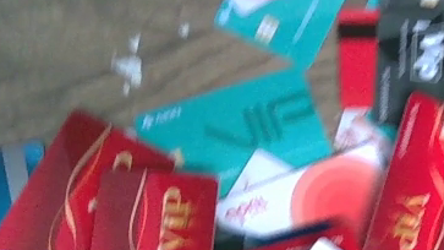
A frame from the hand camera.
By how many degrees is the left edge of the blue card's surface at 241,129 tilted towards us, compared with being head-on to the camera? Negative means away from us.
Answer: -6
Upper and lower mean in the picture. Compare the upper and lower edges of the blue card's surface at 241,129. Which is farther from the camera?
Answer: upper
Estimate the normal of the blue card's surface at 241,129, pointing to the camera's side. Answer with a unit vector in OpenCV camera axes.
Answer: x=-0.14, y=-0.20, z=-0.97
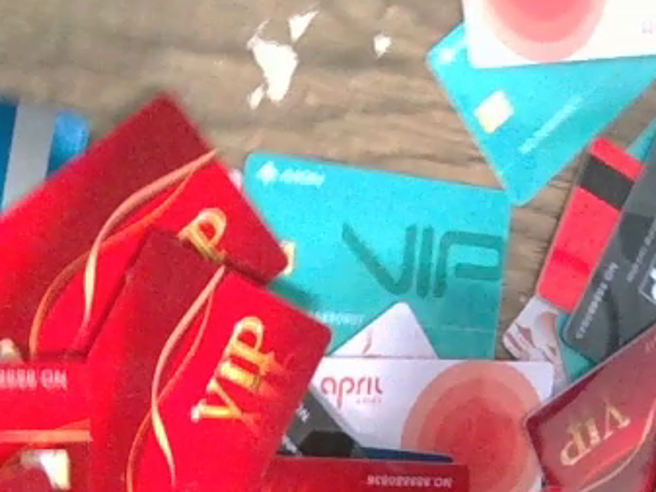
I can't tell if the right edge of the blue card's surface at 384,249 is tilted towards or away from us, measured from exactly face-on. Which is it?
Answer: away
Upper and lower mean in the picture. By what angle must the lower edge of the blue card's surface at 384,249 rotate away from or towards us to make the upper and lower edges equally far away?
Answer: turn it 2 deg away from us
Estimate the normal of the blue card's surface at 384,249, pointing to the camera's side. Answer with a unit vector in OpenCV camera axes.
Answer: x=0.44, y=-0.04, z=-0.90
